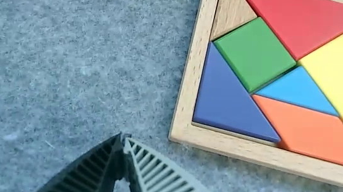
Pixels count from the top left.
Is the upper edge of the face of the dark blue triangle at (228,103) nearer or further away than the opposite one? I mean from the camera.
further away

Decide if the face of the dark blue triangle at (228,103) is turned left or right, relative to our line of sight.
right

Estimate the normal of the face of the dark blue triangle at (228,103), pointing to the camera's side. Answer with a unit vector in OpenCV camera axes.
[0.13, -0.28, -0.95]

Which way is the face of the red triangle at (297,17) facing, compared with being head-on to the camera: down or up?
up

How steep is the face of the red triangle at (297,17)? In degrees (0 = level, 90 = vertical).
1°

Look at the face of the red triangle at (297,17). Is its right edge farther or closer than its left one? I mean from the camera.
farther

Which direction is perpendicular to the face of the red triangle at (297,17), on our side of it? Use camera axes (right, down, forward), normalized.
[0.17, -0.31, -0.94]

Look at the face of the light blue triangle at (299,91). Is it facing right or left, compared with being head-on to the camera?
right

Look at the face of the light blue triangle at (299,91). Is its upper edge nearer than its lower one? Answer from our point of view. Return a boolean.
false

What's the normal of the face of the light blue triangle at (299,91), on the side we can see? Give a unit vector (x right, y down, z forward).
[0.18, -0.30, -0.94]

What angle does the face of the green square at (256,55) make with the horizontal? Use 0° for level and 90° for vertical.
1°

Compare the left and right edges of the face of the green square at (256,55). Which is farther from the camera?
the right edge

